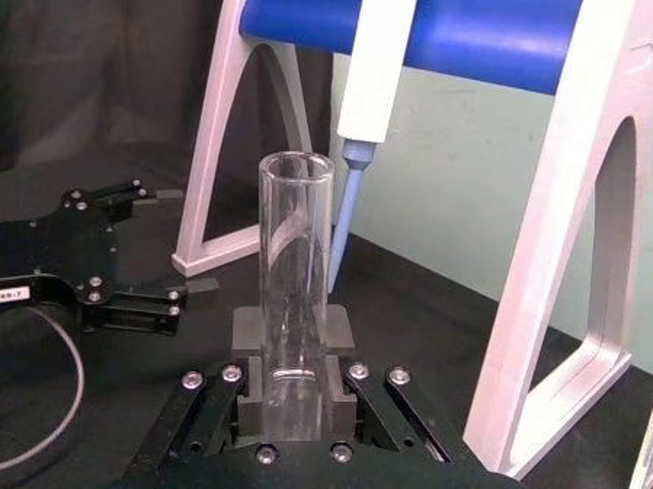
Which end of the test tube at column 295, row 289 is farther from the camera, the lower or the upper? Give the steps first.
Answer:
Ends: upper column 299, row 152; lower column 290, row 442
Axis, lower to upper (right, down, forward): x=0.05, y=-0.89, z=-0.44
Result: lower
